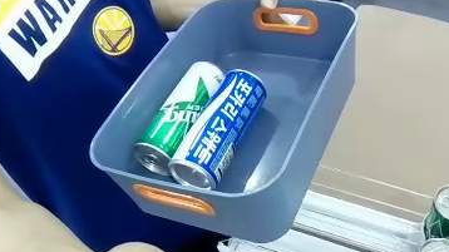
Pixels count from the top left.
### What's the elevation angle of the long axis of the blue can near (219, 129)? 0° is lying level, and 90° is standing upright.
2 deg

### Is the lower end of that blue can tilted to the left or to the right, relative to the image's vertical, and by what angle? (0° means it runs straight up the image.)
left by 33 deg

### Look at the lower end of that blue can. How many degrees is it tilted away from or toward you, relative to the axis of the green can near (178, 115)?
toward by 3 deg

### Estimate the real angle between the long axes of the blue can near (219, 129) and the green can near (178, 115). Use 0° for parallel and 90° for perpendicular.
3 deg

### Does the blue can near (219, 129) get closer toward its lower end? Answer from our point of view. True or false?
true

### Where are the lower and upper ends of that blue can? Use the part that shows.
(184, 185) and (255, 75)

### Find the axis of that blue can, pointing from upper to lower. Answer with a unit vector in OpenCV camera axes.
x=-0.45, y=0.71, z=-0.54

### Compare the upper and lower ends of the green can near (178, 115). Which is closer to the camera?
lower

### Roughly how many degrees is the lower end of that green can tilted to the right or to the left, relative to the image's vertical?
left by 34 deg

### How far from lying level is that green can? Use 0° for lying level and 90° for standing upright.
0 deg

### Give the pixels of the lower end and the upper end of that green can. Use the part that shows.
(144, 167) and (213, 64)

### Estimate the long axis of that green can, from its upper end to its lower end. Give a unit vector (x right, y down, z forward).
x=-0.44, y=0.74, z=-0.50

